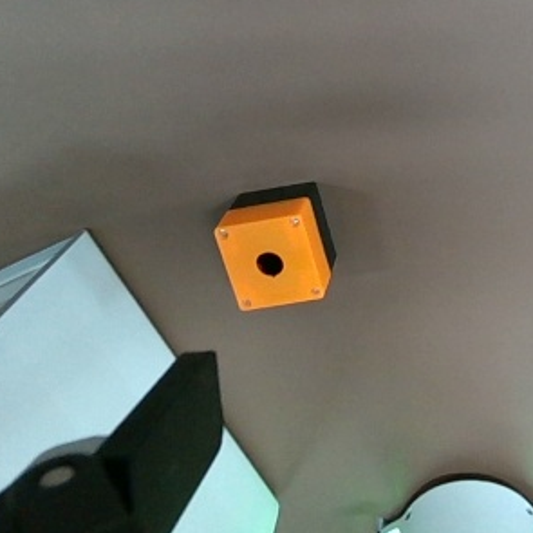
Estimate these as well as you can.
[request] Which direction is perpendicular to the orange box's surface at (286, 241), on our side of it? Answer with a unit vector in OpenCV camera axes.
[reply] x=-0.25, y=0.51, z=-0.82
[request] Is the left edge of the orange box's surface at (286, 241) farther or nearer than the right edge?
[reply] farther
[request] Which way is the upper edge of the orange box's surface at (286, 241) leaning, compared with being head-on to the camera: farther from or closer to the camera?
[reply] closer to the camera
